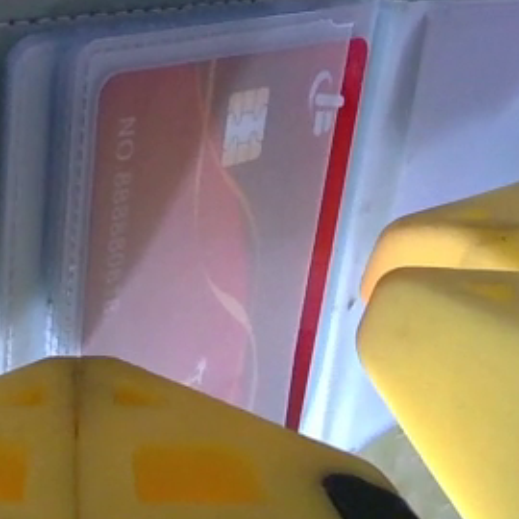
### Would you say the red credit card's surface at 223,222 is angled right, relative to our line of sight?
Yes

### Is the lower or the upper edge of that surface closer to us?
Upper

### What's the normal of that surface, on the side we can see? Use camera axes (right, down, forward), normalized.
(0.74, 0.40, -0.54)

